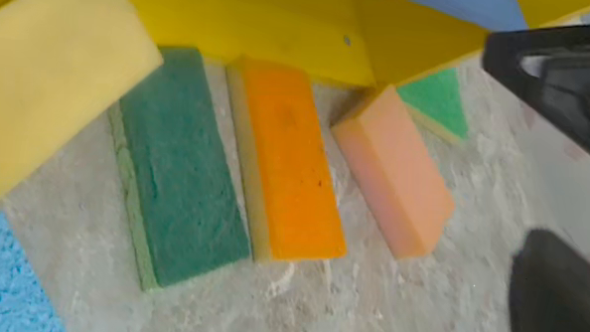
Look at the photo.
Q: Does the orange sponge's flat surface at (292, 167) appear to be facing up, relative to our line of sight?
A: yep
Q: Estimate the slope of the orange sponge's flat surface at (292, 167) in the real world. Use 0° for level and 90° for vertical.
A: 2 degrees
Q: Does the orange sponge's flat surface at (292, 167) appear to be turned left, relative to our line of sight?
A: nope
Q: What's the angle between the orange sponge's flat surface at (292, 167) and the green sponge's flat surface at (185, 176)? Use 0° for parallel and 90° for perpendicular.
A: 2 degrees
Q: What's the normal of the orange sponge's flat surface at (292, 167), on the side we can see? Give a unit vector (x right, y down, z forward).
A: [0.73, -0.26, -0.63]
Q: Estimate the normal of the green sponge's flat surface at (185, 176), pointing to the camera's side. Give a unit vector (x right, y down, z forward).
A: [0.75, -0.26, -0.61]
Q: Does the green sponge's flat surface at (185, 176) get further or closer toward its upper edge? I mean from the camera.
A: further
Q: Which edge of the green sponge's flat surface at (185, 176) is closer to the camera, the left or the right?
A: the left edge
